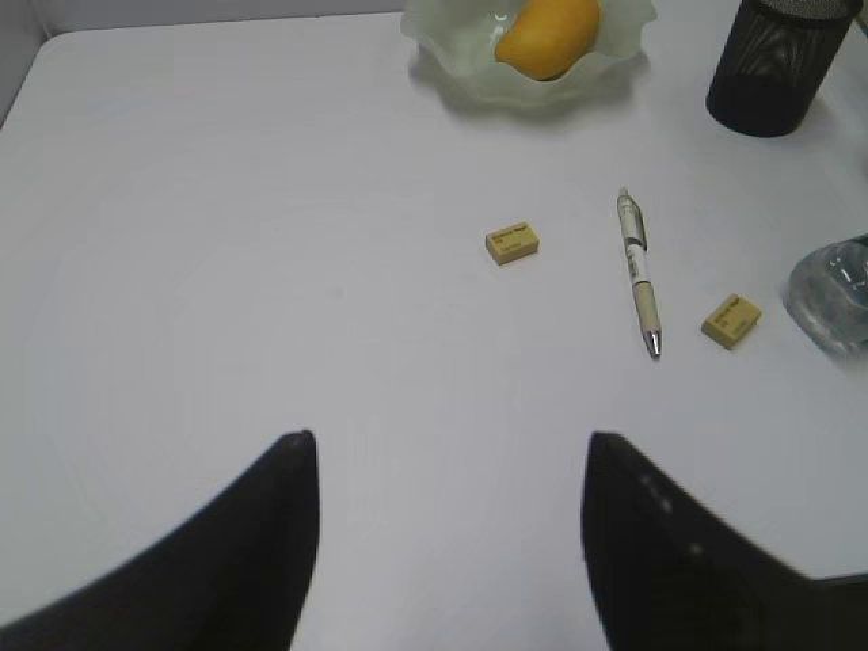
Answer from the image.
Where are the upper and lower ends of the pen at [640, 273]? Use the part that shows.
[624, 187] and [655, 359]
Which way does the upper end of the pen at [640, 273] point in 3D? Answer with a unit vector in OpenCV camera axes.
[0.06, -0.80, 0.59]
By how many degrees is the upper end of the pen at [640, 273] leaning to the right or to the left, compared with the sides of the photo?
10 degrees left.
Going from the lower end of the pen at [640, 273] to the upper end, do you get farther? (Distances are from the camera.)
Yes.
